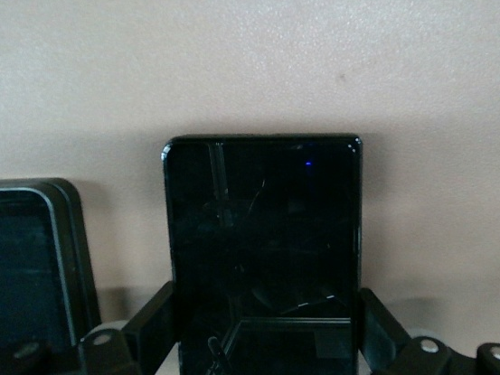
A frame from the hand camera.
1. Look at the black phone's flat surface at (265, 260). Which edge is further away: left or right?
Left.
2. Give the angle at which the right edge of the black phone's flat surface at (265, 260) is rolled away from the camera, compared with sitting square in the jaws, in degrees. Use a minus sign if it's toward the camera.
-4
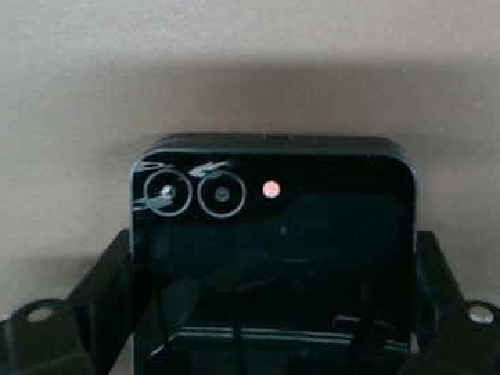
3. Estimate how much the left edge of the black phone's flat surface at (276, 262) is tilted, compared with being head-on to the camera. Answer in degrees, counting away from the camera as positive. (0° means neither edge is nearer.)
3
